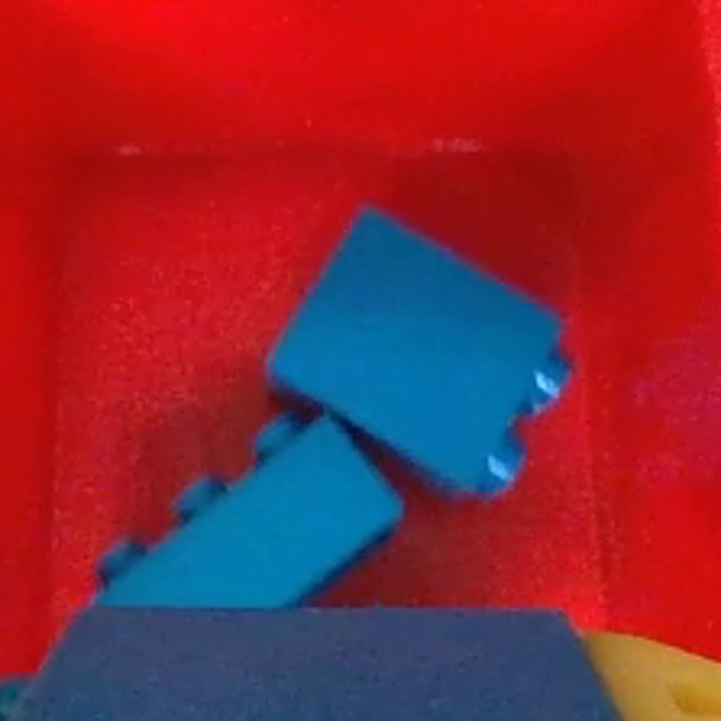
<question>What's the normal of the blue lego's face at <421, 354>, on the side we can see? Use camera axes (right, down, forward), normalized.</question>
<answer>(0.05, -0.21, -0.98)</answer>
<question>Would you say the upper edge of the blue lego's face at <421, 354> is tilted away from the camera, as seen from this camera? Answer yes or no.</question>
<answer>yes</answer>
